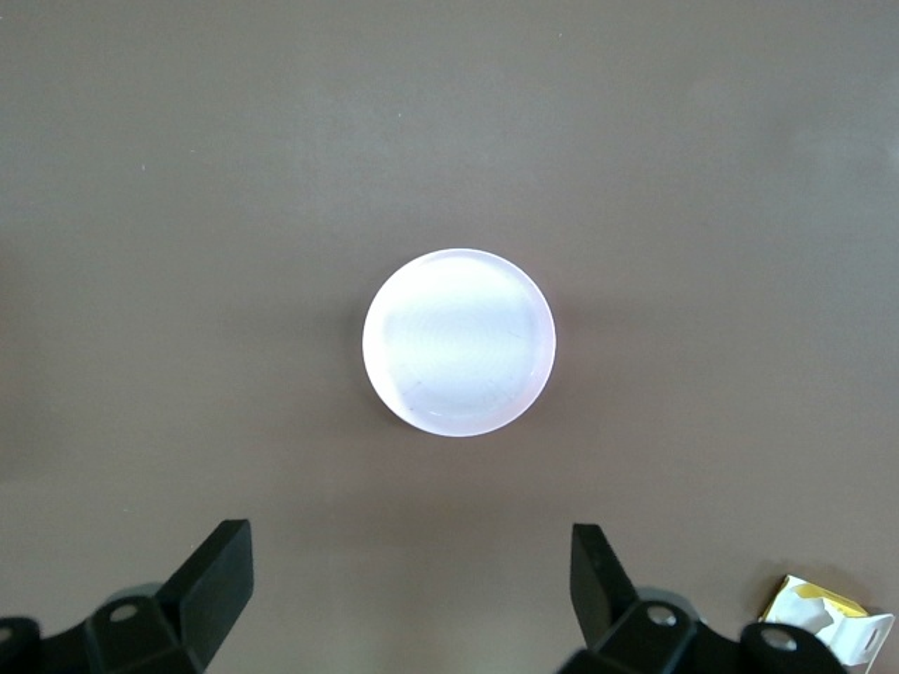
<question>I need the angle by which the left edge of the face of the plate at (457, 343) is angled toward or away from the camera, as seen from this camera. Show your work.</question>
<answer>Normal (right, down, forward): [0.02, 0.21, -0.98]
Result: 2 deg toward</answer>
